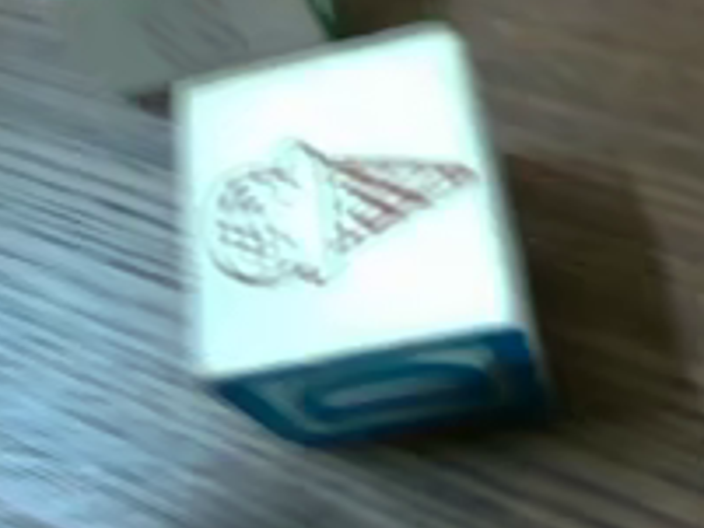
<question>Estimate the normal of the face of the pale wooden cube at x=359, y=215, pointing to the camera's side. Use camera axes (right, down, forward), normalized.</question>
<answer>(-0.21, -0.29, -0.93)</answer>
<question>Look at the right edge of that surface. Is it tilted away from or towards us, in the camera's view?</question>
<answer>Towards</answer>
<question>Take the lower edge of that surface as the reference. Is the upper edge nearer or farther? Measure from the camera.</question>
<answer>Farther</answer>
